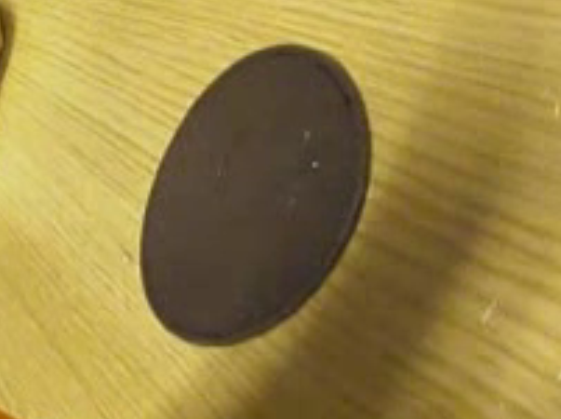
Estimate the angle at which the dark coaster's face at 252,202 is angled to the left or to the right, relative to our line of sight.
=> 46° left
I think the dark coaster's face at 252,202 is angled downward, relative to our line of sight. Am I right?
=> no
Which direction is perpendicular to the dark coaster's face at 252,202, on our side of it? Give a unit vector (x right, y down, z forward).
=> [-0.68, -0.25, -0.69]
